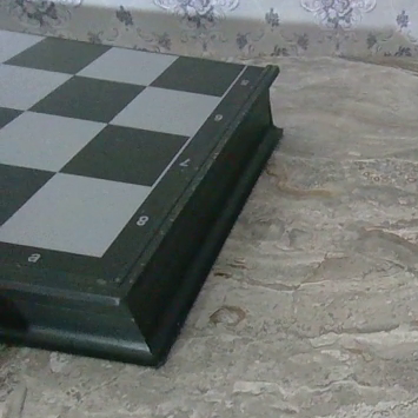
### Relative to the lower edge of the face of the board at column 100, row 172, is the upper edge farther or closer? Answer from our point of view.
Farther

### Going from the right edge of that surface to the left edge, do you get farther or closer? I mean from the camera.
Farther

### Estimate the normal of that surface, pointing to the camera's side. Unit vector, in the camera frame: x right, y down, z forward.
[-0.15, -0.77, -0.62]

